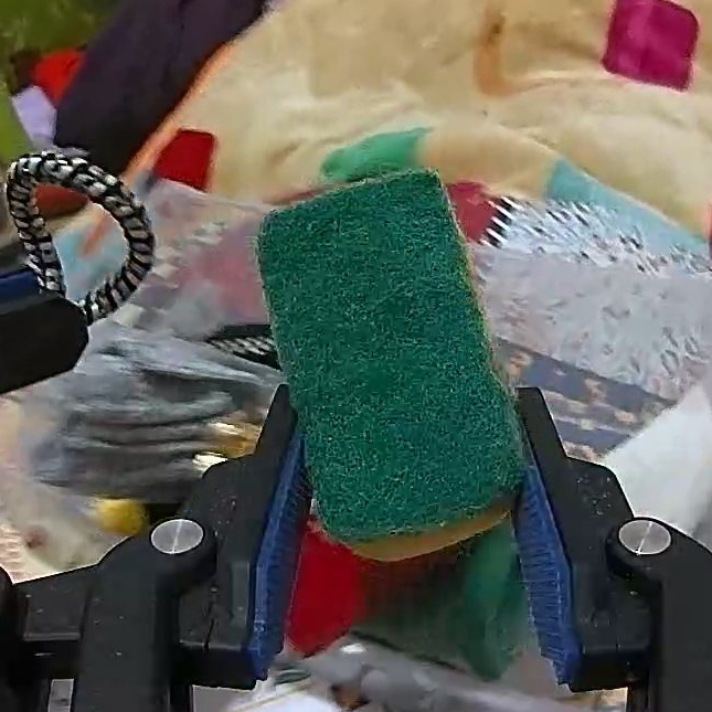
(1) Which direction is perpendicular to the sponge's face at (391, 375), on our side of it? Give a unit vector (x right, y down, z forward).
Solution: x=-0.18, y=-0.31, z=-0.93
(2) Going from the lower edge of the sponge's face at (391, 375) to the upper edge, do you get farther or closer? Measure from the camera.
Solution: Farther
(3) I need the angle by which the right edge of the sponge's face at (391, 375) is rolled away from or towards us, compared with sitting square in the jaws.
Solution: 7 degrees towards us
